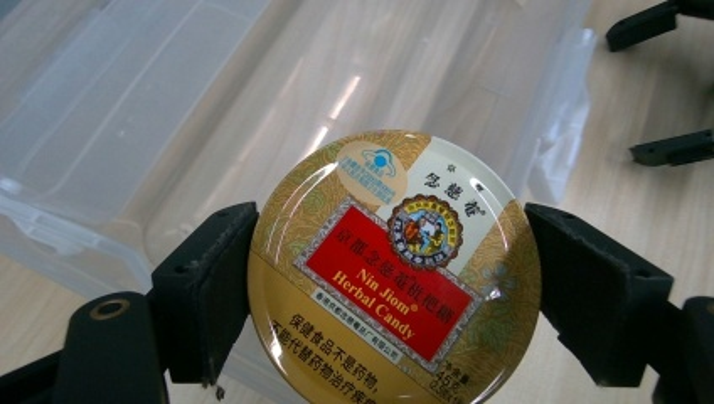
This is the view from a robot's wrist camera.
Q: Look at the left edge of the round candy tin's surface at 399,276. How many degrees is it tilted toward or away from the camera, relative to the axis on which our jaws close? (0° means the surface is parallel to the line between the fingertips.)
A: 1° toward
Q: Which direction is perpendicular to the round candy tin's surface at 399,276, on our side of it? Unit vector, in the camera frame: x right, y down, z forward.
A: [0.01, -0.12, -0.99]
